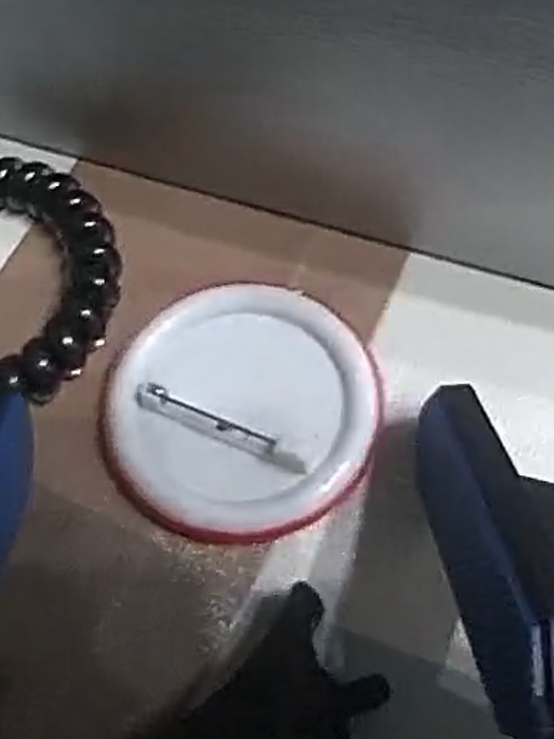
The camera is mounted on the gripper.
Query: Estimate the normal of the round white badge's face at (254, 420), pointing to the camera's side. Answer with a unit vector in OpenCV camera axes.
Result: [-0.02, -0.42, -0.91]
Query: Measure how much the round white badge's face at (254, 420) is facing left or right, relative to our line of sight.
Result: 3 deg left
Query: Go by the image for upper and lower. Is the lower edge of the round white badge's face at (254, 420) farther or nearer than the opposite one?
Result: nearer
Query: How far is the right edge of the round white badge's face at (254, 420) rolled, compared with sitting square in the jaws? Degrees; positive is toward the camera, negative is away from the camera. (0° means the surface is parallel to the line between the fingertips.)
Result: 4
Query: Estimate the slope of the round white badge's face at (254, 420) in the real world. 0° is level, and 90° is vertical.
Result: 2 deg
